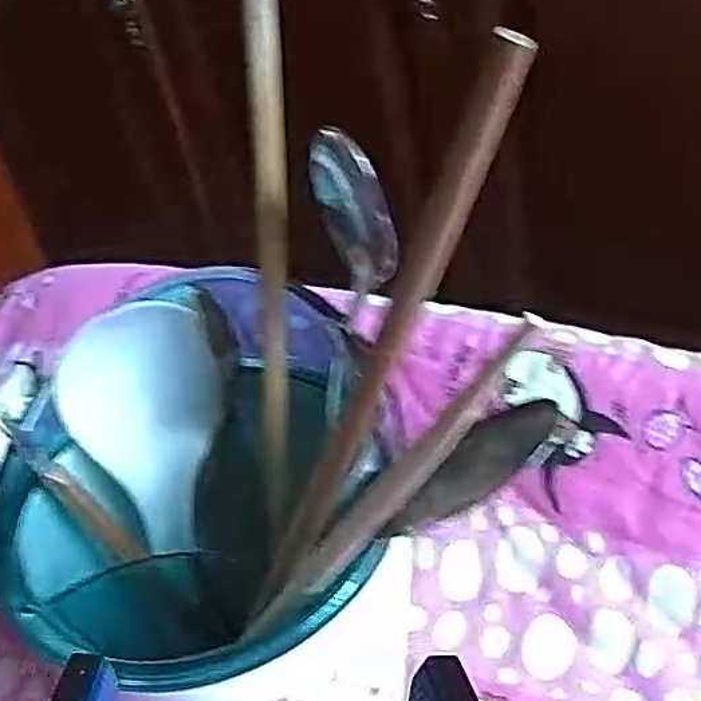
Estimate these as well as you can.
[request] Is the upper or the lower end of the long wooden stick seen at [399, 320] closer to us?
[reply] the upper end
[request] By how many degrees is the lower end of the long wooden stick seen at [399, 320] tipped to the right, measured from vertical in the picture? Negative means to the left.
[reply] -24
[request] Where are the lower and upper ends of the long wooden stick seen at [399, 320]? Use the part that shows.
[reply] [270, 605] and [521, 34]
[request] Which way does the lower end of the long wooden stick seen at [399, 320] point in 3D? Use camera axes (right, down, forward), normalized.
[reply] [-0.29, 0.71, 0.65]
